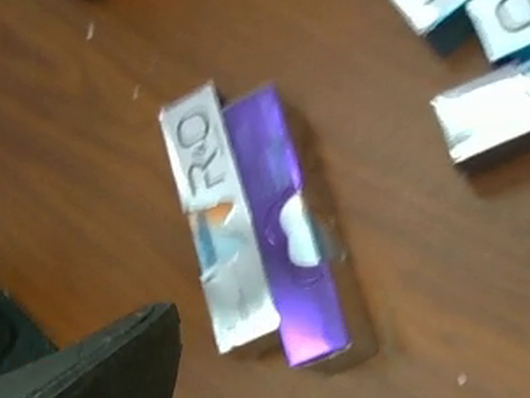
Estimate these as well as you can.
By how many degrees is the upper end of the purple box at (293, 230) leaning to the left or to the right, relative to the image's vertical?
left by 18 deg
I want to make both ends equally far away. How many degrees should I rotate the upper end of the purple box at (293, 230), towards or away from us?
turn it towards us by 23 deg
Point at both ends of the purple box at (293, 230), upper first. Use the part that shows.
(247, 92) and (338, 367)
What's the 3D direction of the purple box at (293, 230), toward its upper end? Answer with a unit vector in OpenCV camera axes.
[-0.27, -0.86, 0.43]
